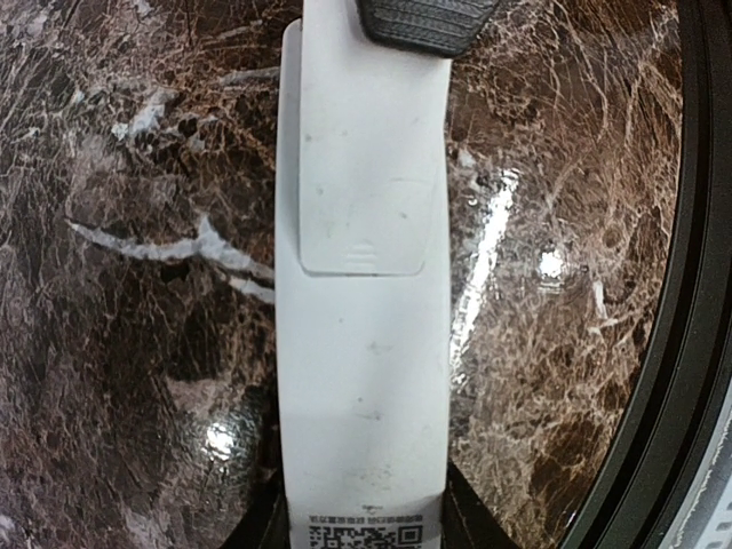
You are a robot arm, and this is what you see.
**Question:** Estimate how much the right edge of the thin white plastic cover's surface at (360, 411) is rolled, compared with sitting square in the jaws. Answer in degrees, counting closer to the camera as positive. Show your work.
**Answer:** Normal (right, down, forward): [0.01, -0.03, -1.00]
Line between the fingertips: [1.00, -0.02, 0.01]
Result: 0

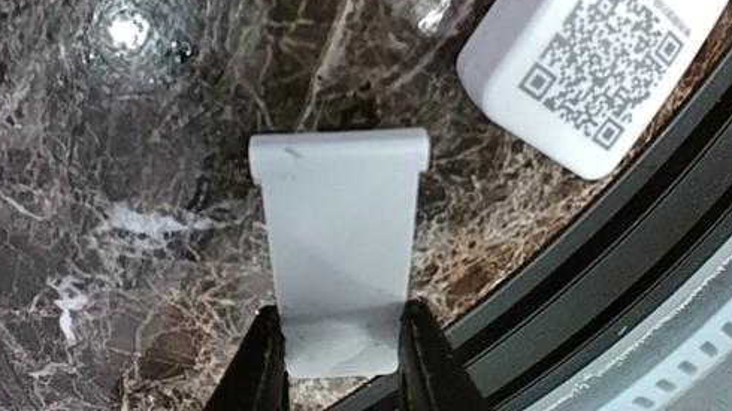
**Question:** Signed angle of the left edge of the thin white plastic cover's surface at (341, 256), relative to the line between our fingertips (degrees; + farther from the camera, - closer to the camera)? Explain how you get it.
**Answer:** Normal (right, down, forward): [0.08, 0.62, -0.78]
Line between the fingertips: [1.00, -0.02, 0.04]
Result: -2

